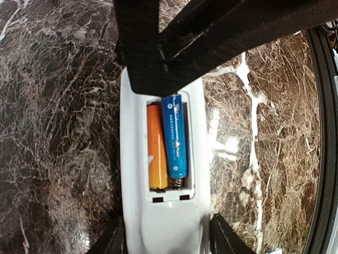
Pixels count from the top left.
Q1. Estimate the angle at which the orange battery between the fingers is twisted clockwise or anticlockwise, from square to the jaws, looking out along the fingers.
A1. anticlockwise by 3°

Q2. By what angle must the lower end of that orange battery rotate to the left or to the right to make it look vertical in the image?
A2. turn it left by 3°

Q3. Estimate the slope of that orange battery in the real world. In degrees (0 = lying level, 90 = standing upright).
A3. 2°

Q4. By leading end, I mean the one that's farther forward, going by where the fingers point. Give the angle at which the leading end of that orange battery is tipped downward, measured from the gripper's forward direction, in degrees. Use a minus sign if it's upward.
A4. -56

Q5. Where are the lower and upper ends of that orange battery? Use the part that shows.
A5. <159, 189> and <154, 104>

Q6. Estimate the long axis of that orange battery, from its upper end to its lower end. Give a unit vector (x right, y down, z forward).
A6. x=0.07, y=0.98, z=-0.17

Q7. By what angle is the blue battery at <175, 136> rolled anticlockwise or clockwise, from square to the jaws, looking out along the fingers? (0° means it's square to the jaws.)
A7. anticlockwise by 2°

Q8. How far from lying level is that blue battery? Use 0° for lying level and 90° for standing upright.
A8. 9°

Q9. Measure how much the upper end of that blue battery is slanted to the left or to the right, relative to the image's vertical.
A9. left by 3°

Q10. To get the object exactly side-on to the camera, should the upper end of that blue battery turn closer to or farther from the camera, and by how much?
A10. 0°

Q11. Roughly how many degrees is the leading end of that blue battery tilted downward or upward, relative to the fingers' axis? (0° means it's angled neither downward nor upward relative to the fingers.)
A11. up by 64°

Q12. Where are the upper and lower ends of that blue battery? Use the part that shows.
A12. <172, 95> and <177, 178>

